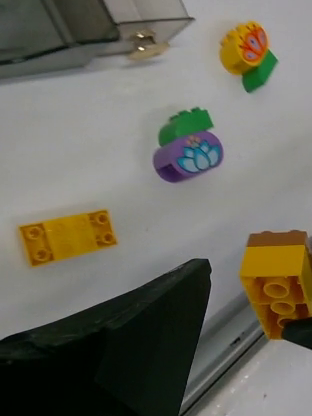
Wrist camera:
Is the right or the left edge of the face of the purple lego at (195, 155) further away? The right edge
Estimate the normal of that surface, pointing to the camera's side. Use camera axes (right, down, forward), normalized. (0.47, -0.15, -0.87)
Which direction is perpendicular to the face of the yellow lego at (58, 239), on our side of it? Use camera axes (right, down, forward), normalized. (0.42, -0.19, -0.88)
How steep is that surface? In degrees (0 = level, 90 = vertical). 3 deg
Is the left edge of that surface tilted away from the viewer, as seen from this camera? No
